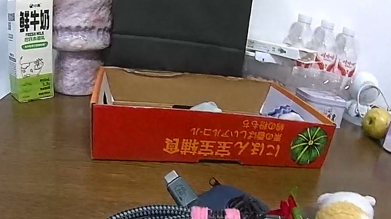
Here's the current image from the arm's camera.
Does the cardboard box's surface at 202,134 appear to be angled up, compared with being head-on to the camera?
nope
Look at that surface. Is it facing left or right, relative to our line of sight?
right
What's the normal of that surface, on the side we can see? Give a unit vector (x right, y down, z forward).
x=0.20, y=0.36, z=-0.91
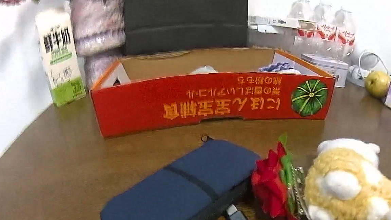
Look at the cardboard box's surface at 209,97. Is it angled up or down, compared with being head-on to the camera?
down
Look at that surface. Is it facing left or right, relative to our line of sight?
right
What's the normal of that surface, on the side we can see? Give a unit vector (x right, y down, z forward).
x=0.12, y=0.41, z=-0.90
